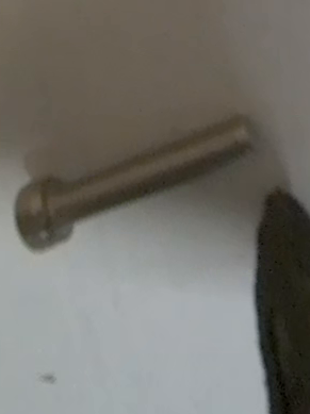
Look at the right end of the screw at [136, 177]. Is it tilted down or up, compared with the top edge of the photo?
up
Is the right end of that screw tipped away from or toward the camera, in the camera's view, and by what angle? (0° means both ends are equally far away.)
toward by 29 degrees
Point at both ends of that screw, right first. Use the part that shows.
[253, 131] and [16, 224]
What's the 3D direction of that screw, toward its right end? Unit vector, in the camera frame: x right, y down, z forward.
x=0.84, y=-0.28, z=-0.46
